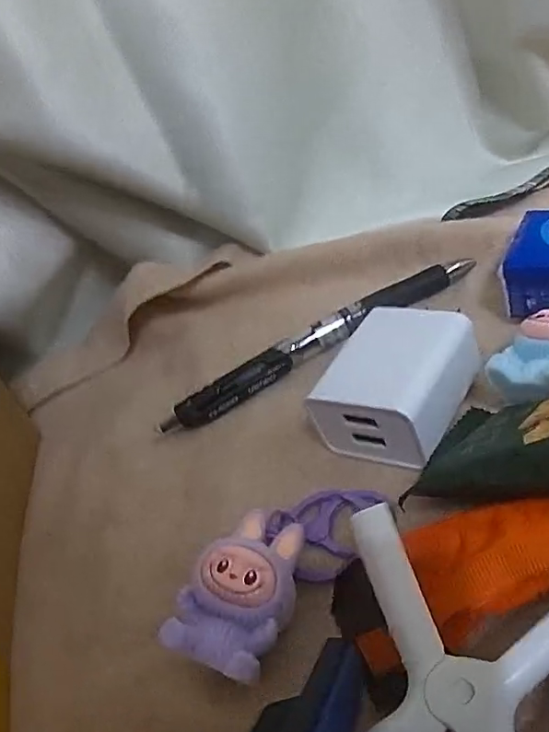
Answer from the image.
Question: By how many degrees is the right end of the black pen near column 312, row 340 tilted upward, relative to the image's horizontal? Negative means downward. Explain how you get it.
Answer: Ends: right column 472, row 259; left column 161, row 435
Result: 29

